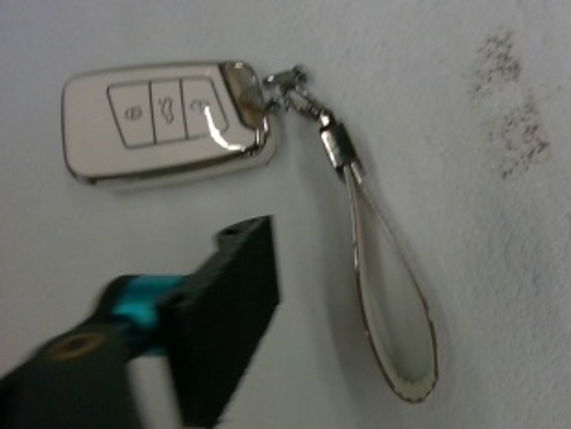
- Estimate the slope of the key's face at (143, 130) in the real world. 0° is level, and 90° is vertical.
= 4°
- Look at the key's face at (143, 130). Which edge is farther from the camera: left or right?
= Left
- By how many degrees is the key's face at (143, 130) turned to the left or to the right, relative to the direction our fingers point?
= 1° right
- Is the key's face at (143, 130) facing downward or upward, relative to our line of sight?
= Up
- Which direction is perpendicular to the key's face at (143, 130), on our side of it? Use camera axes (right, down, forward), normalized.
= (-0.23, -0.17, -0.96)
